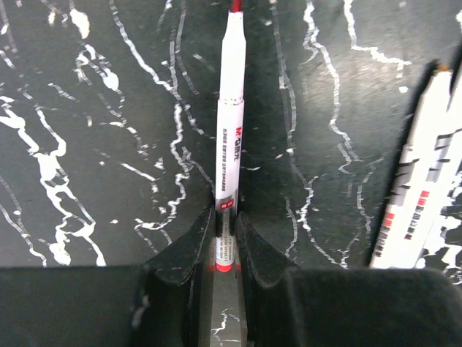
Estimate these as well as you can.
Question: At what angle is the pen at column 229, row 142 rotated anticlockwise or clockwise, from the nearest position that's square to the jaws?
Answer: 2 degrees clockwise

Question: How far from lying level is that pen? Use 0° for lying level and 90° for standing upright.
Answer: 2 degrees

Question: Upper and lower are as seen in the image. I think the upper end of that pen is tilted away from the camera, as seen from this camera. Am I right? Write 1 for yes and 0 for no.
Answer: 0

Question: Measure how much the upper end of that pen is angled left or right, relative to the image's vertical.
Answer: 3 degrees right

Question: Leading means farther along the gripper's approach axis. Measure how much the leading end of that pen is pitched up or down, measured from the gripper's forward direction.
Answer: 73 degrees up

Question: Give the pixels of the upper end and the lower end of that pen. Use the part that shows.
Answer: column 235, row 0 and column 223, row 272

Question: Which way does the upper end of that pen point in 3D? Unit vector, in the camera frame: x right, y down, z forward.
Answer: (0.04, -0.85, -0.53)

